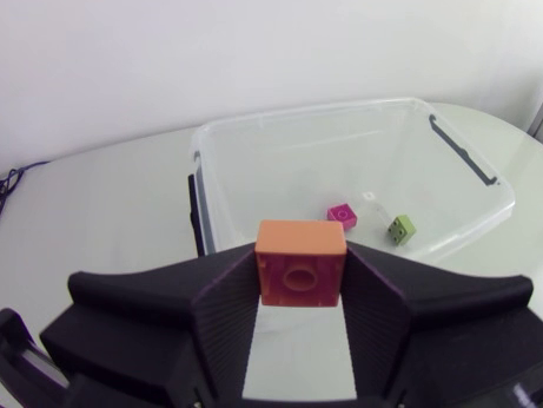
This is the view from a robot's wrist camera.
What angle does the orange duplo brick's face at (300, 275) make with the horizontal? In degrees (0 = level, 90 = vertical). 67°
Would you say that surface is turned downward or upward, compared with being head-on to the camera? downward
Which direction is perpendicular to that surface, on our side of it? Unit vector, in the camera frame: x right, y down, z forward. (-0.12, 0.48, -0.87)
